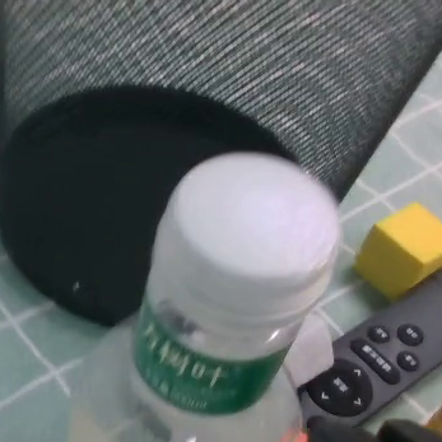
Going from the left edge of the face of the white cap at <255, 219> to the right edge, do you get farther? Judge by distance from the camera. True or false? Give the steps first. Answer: Normal (right, down, forward): (0.18, -0.65, -0.73)
Result: true
